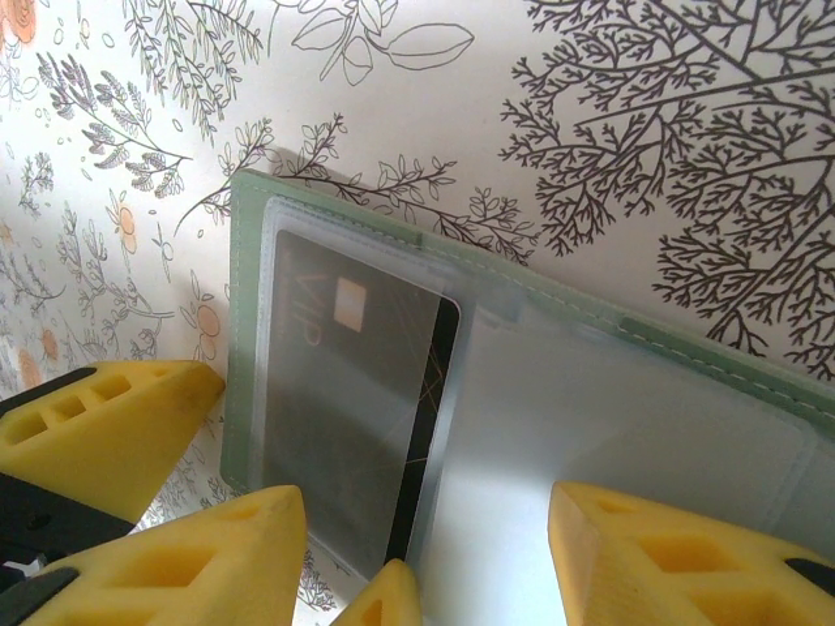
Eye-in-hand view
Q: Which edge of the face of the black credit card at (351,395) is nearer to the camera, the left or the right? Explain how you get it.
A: Normal (right, down, forward): x=-0.59, y=0.22, z=-0.78
Result: The right edge
